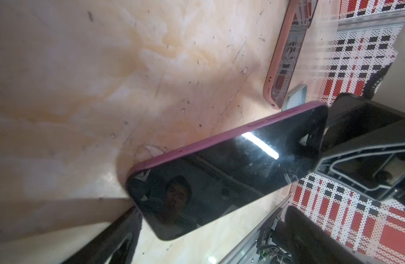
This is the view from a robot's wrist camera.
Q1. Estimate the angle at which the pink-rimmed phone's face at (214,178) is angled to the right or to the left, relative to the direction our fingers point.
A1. Right by 17°.

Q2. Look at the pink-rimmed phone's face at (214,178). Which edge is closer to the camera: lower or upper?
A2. Upper.

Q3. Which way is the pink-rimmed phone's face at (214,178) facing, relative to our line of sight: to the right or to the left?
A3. Right.

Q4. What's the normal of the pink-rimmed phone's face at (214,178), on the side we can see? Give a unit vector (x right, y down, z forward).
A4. x=0.24, y=0.32, z=-0.92

